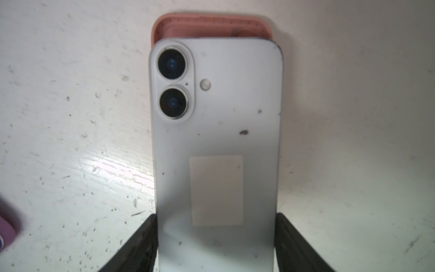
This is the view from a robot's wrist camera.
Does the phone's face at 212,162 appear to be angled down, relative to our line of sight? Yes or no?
yes
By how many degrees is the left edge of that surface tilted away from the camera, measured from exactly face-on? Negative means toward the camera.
-1
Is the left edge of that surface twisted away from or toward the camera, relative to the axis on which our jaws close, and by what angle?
2° toward
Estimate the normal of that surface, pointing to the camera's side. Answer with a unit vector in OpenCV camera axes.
x=0.04, y=0.13, z=-0.99
